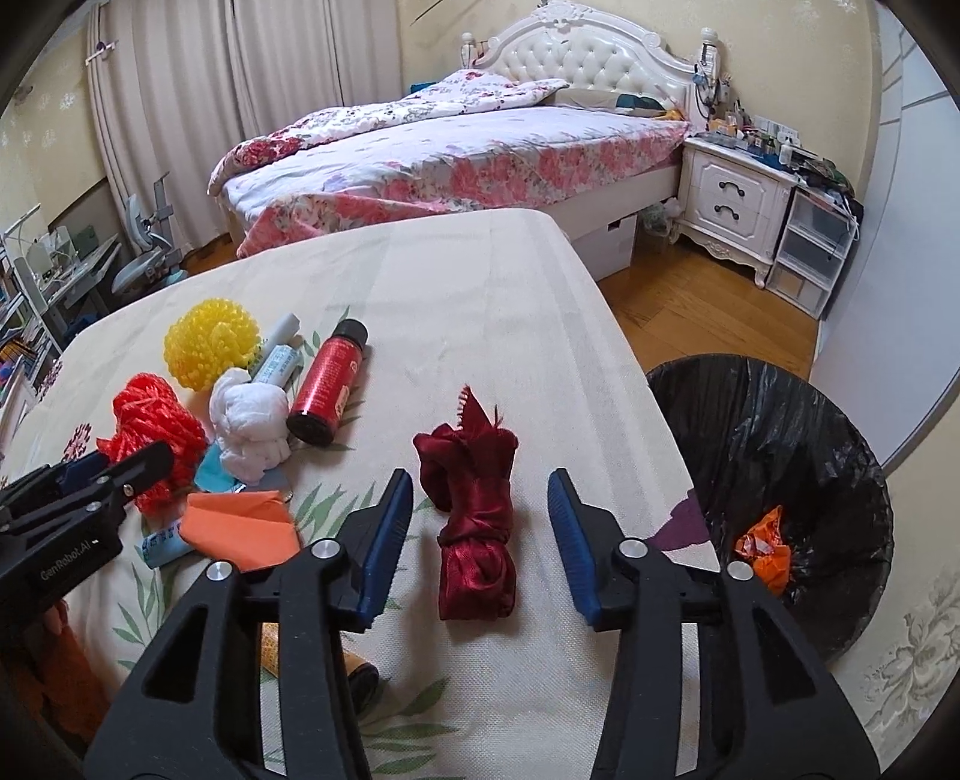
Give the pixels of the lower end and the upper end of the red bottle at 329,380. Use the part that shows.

305,442 and 356,320

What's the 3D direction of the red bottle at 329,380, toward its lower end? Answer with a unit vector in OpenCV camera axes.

(-0.05, 0.75, -0.66)

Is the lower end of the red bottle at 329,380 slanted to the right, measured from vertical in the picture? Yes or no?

No.

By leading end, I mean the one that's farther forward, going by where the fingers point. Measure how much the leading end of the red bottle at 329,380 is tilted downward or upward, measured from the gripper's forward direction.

Up by 33 degrees.

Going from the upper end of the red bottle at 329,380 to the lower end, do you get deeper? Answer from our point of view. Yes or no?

No.

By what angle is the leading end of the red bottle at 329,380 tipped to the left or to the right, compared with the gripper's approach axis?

Right by 4 degrees.

